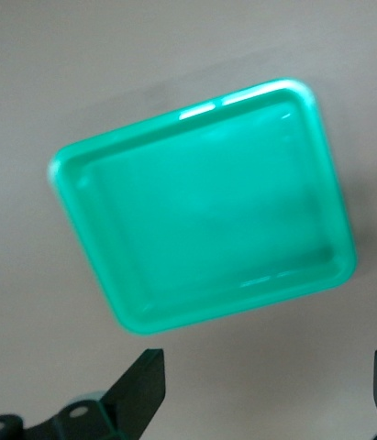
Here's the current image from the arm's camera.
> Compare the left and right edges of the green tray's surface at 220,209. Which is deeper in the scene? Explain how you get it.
Normal (right, down, forward): x=-0.29, y=0.27, z=-0.92
Result: left
